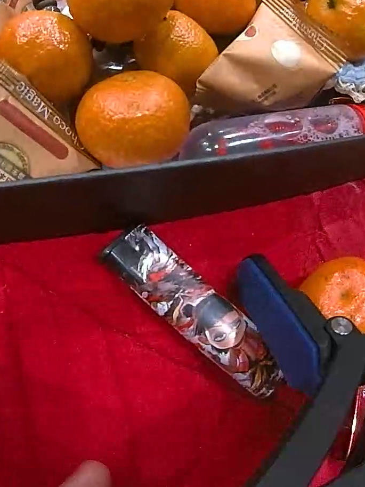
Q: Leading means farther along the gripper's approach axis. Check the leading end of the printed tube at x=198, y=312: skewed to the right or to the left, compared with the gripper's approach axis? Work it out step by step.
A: Ends: left x=120, y=233; right x=277, y=388
Axis, right to left (right, down, forward): [-0.71, -0.69, 0.09]
Fingers: [-0.24, -0.50, 0.83]
Result: Left
